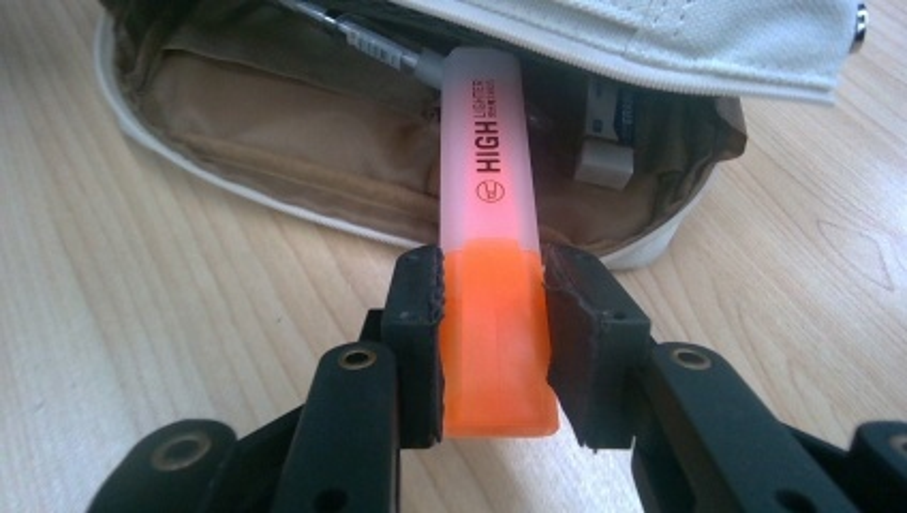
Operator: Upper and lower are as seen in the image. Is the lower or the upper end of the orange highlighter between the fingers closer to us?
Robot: The lower end
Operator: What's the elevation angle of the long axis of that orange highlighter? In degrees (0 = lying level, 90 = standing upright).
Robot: 7°
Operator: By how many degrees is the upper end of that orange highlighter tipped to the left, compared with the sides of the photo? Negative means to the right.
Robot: 2
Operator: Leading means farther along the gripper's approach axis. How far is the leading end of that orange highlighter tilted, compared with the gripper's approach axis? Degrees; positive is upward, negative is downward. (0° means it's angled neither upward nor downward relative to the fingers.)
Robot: 41
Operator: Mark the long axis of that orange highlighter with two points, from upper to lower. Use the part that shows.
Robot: (483, 46) and (496, 436)
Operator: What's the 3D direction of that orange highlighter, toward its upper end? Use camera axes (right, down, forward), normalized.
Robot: [0.01, -0.85, 0.52]
